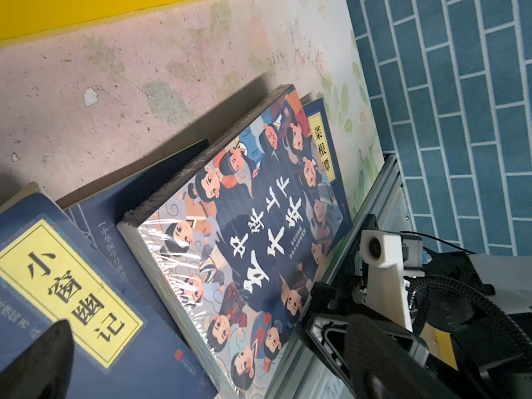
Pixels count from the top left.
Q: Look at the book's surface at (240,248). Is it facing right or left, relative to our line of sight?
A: right
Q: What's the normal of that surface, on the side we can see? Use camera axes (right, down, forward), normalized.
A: [0.81, 0.00, -0.59]
